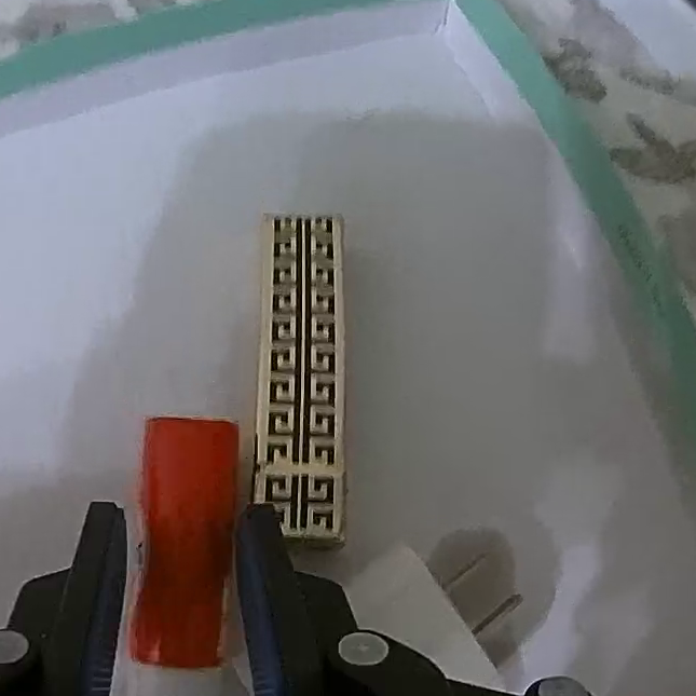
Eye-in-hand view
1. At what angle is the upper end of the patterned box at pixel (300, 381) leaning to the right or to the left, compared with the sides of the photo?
1° to the right
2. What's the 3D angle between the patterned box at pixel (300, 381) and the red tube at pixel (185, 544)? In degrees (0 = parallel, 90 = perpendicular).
5°
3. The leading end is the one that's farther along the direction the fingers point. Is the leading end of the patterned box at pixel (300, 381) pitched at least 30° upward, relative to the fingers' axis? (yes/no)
Yes
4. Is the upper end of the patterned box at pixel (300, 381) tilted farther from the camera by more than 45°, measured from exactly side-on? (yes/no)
No
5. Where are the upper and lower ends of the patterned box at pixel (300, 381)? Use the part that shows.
(299, 213) and (295, 549)
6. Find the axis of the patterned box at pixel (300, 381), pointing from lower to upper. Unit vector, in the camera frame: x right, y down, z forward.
x=-0.02, y=-0.92, z=0.38
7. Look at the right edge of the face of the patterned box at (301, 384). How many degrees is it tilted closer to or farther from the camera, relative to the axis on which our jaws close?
8° closer to the camera
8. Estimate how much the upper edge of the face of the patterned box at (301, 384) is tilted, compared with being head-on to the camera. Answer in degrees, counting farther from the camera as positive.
19
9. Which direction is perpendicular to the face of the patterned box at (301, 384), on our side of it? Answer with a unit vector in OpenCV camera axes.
x=0.11, y=-0.38, z=-0.92
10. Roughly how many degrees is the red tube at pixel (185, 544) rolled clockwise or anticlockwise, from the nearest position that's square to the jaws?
5° clockwise
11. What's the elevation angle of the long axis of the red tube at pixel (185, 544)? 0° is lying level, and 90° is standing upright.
4°
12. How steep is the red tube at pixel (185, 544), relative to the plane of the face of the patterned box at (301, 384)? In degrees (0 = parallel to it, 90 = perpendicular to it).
5°
